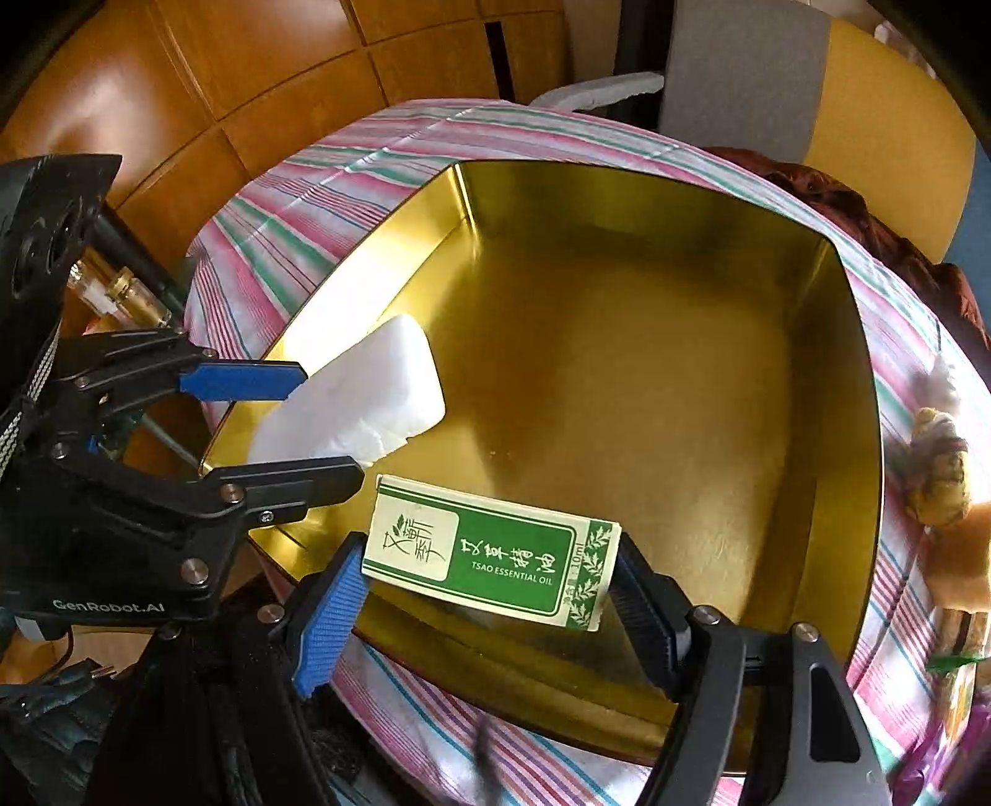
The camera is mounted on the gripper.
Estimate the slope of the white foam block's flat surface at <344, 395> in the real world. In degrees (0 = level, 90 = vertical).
16°
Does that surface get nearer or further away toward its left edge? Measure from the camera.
further away
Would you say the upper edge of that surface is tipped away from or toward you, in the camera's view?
away
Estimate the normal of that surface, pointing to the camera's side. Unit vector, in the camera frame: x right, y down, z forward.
[-0.41, -0.55, -0.73]
